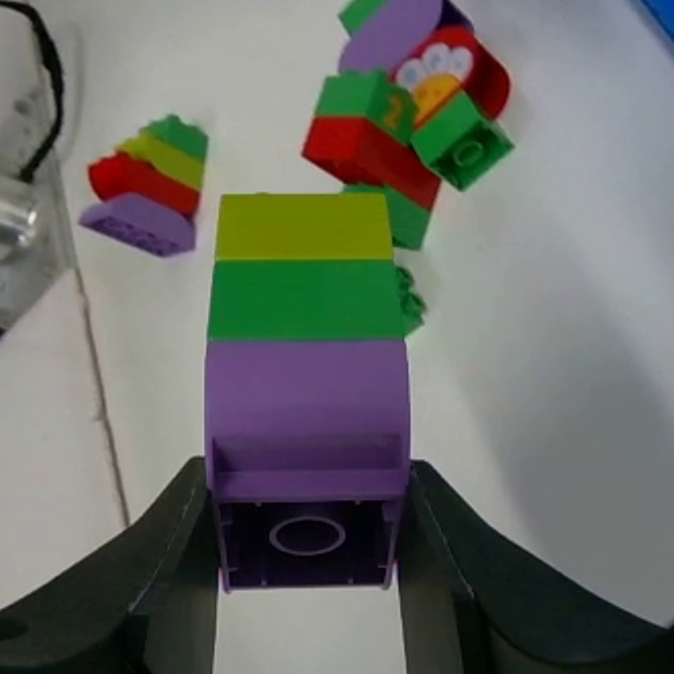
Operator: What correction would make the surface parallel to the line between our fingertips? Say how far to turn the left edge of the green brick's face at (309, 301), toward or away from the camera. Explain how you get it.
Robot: Normal (right, down, forward): (0.03, -0.63, -0.77)
Line between the fingertips: (1.00, -0.01, 0.02)
Result: Turn it away from the camera by 1 degree
